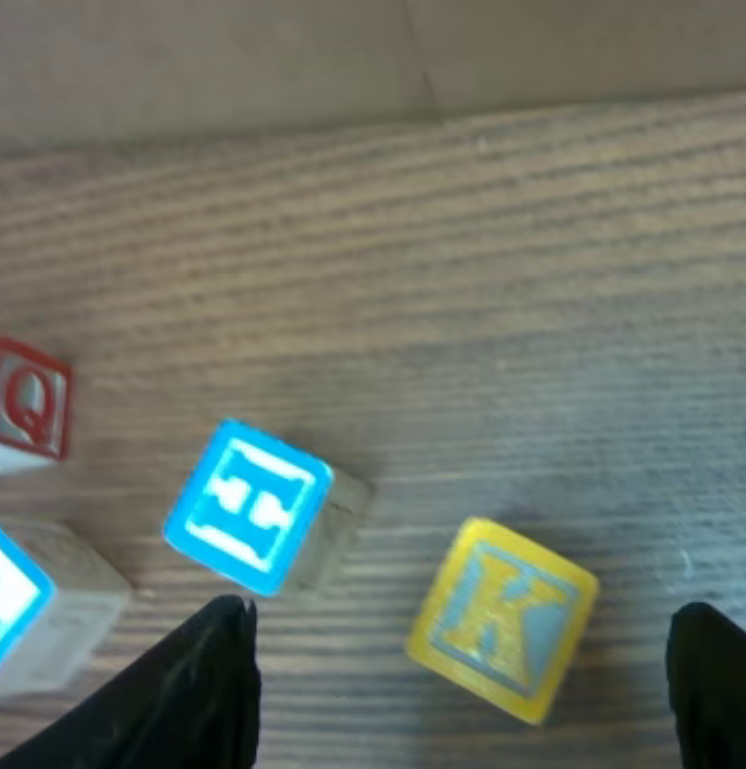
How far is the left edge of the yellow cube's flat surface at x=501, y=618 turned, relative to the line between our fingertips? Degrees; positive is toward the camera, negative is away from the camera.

-6

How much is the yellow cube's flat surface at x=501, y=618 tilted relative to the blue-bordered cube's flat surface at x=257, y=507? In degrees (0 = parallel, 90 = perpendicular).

2 deg

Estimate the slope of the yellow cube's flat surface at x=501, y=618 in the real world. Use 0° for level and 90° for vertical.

3 deg

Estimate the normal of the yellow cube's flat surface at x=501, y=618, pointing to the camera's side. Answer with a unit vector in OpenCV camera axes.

(-0.26, -0.35, -0.90)

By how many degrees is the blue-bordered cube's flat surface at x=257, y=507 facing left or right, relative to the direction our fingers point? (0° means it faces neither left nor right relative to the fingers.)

left by 11 deg

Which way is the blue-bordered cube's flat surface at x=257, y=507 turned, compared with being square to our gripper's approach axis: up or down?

up

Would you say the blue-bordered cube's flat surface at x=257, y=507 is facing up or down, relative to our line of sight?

up

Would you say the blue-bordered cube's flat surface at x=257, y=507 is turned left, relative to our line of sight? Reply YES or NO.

YES

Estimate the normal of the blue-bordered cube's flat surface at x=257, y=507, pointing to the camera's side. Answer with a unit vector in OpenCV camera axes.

(-0.28, -0.32, -0.90)

